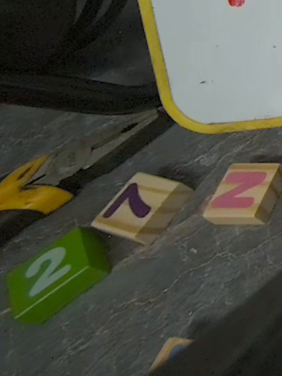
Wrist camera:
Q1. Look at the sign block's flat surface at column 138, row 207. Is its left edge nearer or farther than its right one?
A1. Farther

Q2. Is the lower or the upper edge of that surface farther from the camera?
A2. Upper

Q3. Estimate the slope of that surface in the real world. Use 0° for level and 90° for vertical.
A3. 2 degrees

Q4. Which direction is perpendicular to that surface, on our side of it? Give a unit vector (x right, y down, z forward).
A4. x=-0.53, y=-0.45, z=-0.72

